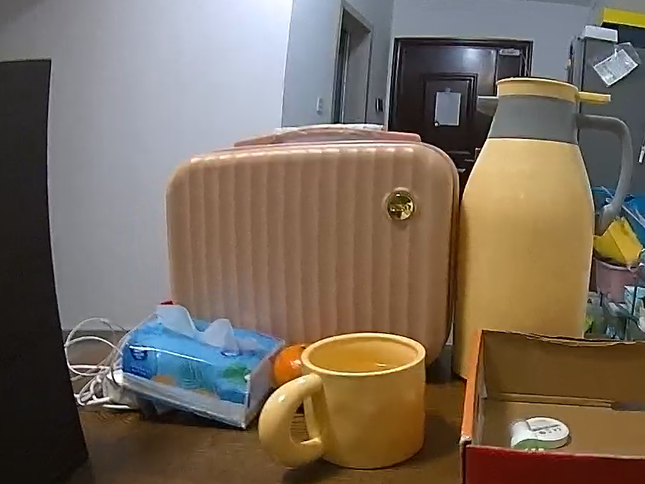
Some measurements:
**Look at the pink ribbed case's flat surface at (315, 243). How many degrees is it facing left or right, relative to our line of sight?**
Left by 17°.

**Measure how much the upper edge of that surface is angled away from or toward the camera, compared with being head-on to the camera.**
Toward by 8°.

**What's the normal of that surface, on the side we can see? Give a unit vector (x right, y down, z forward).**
[-0.27, 0.13, -0.95]

